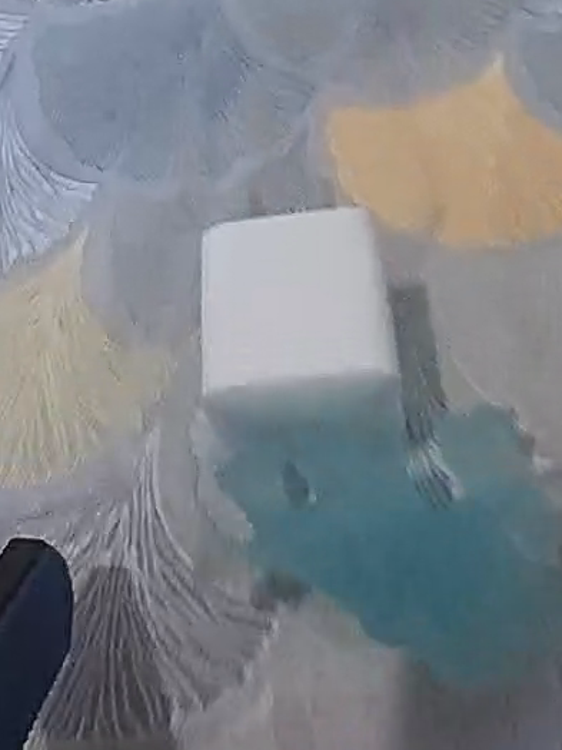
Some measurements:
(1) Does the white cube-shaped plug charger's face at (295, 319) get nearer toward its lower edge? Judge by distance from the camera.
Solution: Yes
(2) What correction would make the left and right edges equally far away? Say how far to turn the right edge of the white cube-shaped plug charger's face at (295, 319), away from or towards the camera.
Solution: Turn it away from the camera by 8 degrees
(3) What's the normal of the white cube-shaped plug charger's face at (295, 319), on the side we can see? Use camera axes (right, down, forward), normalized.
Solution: x=-0.13, y=-0.46, z=-0.88
